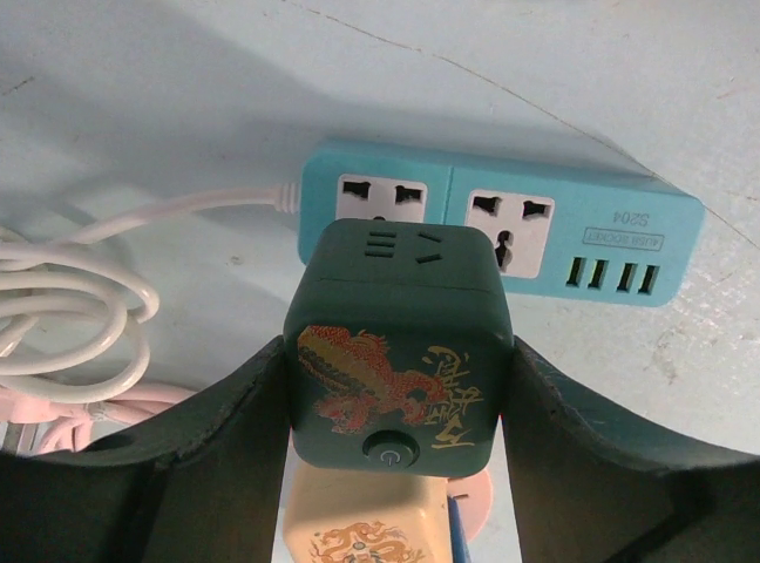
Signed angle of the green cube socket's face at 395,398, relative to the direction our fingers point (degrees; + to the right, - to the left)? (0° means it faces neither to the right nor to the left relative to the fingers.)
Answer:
-3
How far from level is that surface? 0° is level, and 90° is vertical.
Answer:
6 degrees
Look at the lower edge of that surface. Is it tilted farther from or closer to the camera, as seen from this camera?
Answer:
farther from the camera
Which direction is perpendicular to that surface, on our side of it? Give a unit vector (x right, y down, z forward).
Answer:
(-0.09, 0.47, -0.88)
